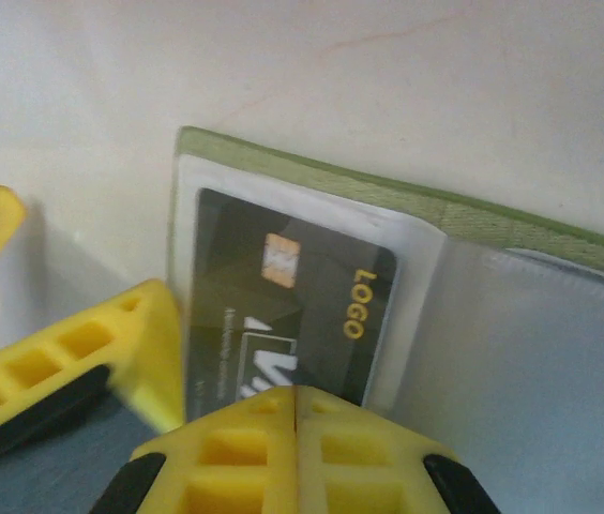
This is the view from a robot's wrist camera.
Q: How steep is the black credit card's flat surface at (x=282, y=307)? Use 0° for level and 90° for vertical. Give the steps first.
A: Normal (right, down, forward): (-0.51, 0.16, -0.85)
Up: (-0.55, 0.21, -0.81)
Result: 5 deg
